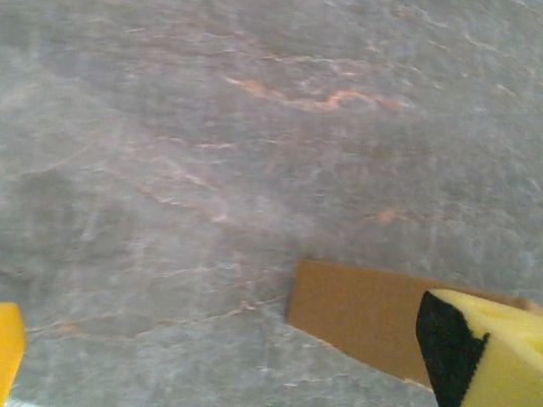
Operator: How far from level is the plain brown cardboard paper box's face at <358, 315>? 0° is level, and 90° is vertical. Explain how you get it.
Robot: Normal (right, down, forward): x=-0.83, y=-0.21, z=-0.51
Up: x=0.51, y=0.04, z=-0.86
Result: 89°
